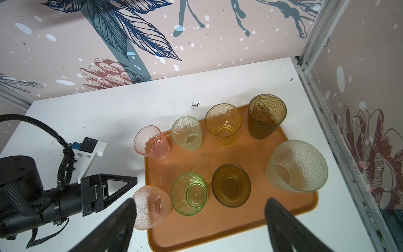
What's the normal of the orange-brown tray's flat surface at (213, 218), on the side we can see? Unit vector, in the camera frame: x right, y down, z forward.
(-0.19, -0.45, -0.87)
